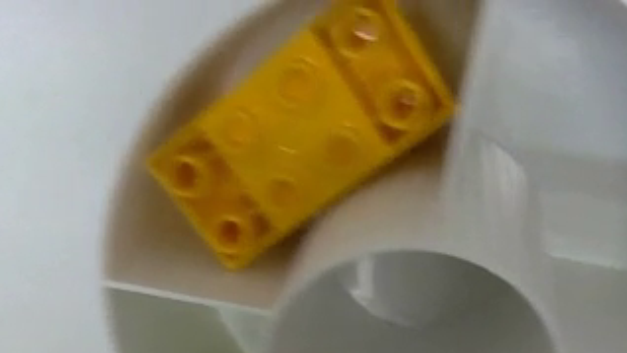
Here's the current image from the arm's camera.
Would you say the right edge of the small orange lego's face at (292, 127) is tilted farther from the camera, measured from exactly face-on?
No
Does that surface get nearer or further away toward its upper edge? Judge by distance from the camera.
Nearer
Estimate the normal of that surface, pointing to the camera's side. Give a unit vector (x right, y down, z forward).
(-0.14, 0.27, -0.95)
